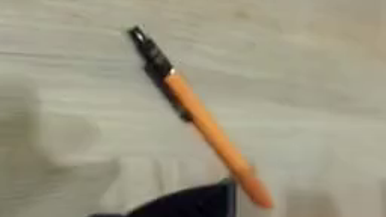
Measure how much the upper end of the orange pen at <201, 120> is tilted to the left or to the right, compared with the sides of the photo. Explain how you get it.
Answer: Ends: upper <128, 30>; lower <271, 207>
Result: 39 degrees to the left
